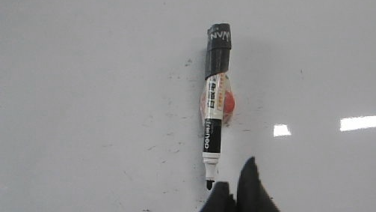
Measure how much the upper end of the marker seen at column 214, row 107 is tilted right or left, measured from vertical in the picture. 3 degrees right
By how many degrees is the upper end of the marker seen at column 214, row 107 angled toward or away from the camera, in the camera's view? 5 degrees away
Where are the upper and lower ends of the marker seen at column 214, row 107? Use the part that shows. column 218, row 23 and column 209, row 189
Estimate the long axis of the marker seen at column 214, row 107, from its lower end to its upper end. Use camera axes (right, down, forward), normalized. (0.06, -1.00, 0.08)
